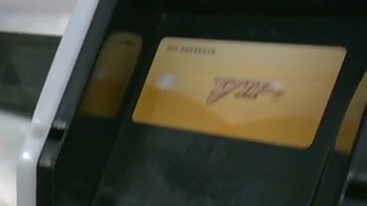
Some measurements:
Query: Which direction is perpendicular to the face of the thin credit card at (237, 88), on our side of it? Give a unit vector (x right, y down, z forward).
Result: x=-0.05, y=-0.43, z=-0.90
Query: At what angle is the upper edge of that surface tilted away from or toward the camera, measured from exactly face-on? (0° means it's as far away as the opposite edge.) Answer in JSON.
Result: {"direction": "away", "degrees": 26}
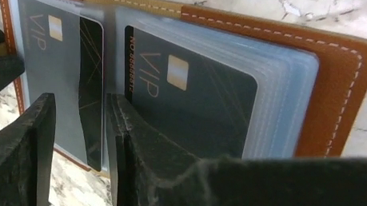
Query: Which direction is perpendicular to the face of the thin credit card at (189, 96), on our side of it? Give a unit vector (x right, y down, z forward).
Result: x=-0.45, y=0.44, z=-0.78
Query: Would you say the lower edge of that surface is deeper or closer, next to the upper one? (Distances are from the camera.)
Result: Deeper
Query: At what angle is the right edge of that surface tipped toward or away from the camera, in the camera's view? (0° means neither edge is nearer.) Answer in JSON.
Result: {"direction": "toward", "degrees": 29}
